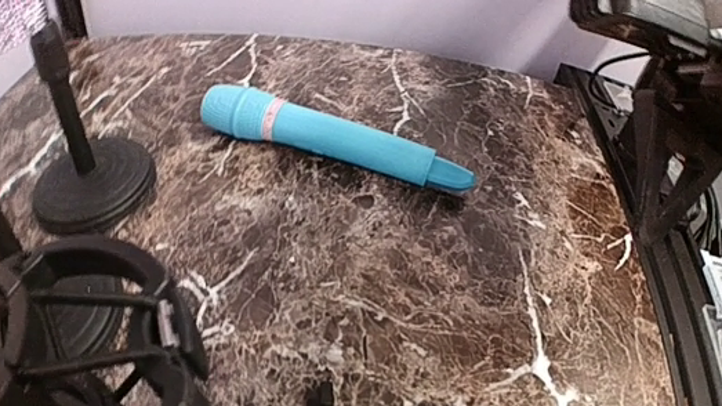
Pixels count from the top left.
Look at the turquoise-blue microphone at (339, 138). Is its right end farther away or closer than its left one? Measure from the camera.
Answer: closer
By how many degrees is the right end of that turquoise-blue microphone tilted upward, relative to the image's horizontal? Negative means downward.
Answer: -17
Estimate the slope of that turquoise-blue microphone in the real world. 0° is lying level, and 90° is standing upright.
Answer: 4°
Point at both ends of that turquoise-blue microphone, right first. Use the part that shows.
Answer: (473, 185) and (203, 101)
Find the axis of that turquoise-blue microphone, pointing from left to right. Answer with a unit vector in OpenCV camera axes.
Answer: [0.94, 0.33, -0.11]
